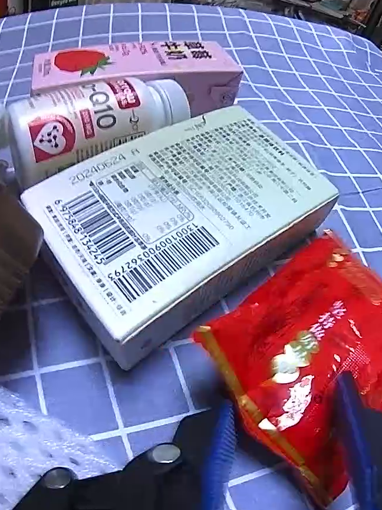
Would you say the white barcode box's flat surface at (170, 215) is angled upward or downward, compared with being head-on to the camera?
Upward.
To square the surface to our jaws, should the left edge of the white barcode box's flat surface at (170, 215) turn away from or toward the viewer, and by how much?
Turn it away from the viewer by 19°.
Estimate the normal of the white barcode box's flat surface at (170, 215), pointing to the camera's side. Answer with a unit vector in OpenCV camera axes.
(0.13, -0.56, -0.82)
